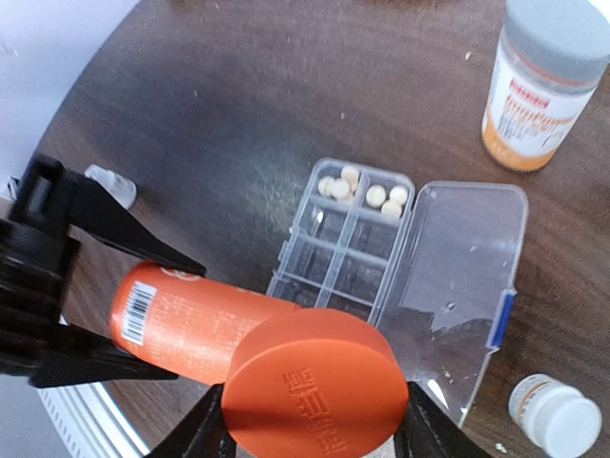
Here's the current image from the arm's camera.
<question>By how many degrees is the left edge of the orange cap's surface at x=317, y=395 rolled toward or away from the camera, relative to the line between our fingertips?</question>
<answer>4° toward the camera</answer>
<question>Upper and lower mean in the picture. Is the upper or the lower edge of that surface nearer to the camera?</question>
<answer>the upper edge</answer>
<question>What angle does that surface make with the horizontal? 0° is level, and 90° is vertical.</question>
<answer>34°</answer>
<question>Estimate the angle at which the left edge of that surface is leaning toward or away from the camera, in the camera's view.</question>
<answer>6° toward the camera</answer>
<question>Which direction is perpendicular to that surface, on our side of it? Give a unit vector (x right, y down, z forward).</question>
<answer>[0.04, 0.20, -0.98]</answer>
